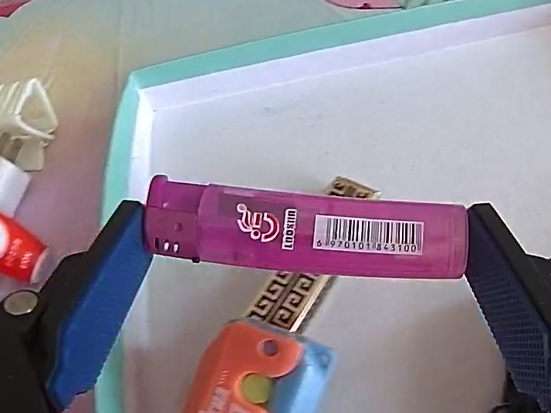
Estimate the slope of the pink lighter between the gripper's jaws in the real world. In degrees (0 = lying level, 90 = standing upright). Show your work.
Ends: right (467, 243); left (144, 214)
Axis, left to right (right, down, forward): (0.99, 0.10, -0.07)
Up: (-0.19, -0.47, -0.86)
Result: 10°.
